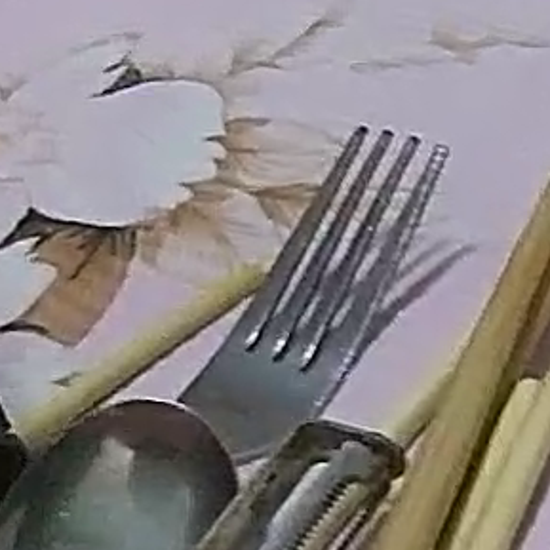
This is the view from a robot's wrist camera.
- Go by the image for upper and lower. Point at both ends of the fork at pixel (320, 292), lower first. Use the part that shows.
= (228, 456) and (418, 130)
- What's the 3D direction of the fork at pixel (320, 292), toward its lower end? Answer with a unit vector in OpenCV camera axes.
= [-0.40, 0.63, -0.66]
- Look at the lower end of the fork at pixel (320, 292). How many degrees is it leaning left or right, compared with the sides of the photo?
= left by 30 degrees
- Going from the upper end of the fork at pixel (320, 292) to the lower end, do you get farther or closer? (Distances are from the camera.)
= closer
